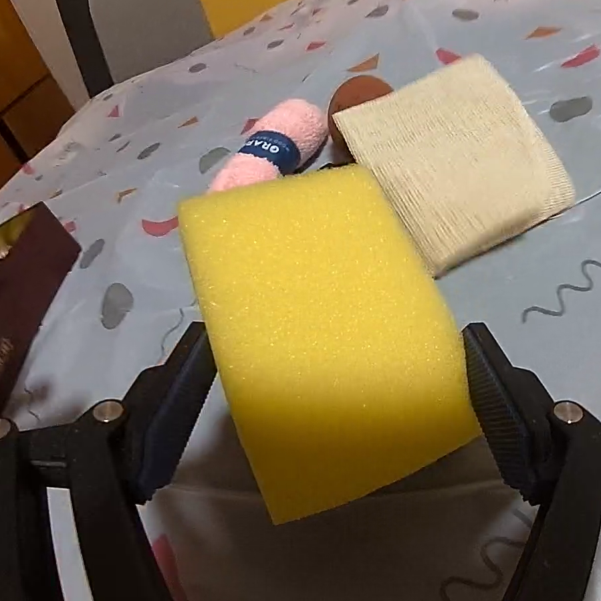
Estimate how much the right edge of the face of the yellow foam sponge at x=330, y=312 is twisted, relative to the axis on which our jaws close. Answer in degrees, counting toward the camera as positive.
-8
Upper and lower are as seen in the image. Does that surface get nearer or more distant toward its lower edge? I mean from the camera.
nearer
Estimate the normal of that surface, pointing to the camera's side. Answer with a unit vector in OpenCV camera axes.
(0.06, -0.45, -0.89)
